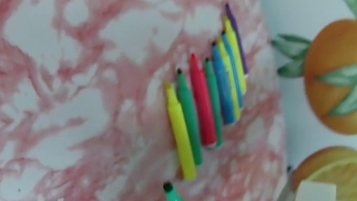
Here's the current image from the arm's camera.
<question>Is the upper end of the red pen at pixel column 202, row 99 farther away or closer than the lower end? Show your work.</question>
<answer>Ends: upper column 192, row 53; lower column 210, row 146
Axis, lower to upper (right, down, forward): (-0.22, -0.96, -0.17)
Result: Closer</answer>
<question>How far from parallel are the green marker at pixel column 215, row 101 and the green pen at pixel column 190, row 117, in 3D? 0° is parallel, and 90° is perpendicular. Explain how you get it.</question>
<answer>Ends: upper column 206, row 57; lower column 221, row 146
Axis, lower to upper (right, down, forward): (-0.19, -0.98, -0.09)
Other ends: upper column 178, row 69; lower column 200, row 165
Other axis, lower to upper: (-0.25, -0.96, -0.15)
Result: 6°</answer>
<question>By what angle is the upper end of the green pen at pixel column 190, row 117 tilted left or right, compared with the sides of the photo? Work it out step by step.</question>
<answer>Ends: upper column 178, row 69; lower column 200, row 165
Result: 13° left</answer>
